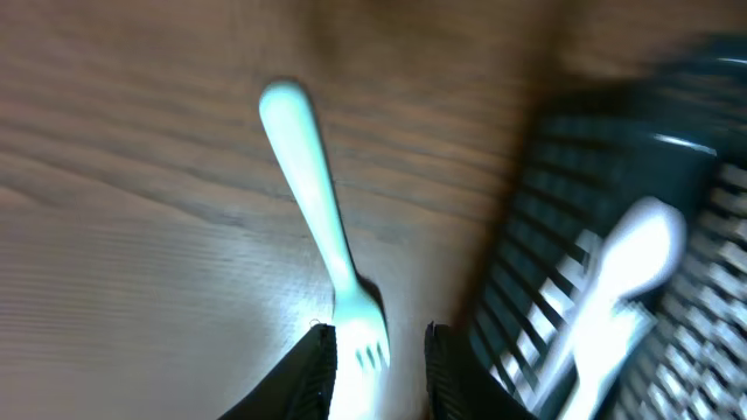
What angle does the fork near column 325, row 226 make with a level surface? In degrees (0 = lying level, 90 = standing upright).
0 deg.
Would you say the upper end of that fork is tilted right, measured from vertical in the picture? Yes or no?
No.
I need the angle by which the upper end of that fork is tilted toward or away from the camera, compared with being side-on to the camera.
Toward by 20 deg.
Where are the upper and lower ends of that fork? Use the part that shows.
column 275, row 82 and column 377, row 371
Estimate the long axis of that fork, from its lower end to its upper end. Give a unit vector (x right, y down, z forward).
x=-0.28, y=-0.91, z=-0.29
